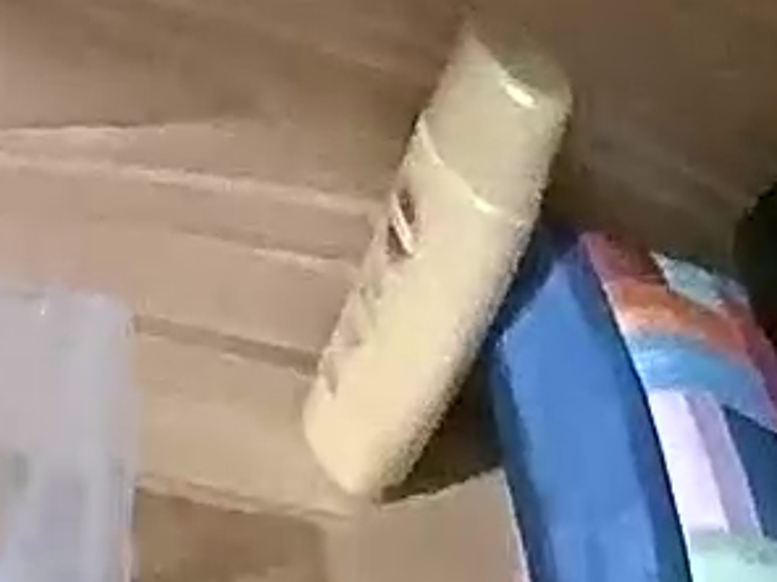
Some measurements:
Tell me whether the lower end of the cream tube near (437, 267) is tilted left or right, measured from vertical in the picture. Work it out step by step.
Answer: Ends: lower (333, 483); upper (526, 44)
Result: Left
